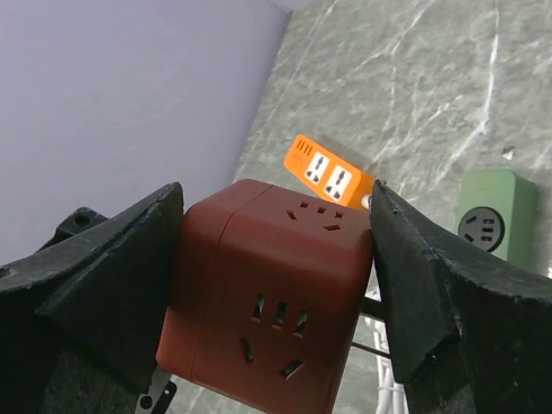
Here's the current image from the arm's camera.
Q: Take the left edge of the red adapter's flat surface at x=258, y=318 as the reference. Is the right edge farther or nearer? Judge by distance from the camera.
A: nearer
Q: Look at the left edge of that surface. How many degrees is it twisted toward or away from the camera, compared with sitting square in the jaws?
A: 14° away from the camera
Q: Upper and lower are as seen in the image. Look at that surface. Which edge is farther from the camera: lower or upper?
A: the lower edge
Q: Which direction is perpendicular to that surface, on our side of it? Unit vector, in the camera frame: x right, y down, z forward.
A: x=-0.29, y=0.11, z=-0.95
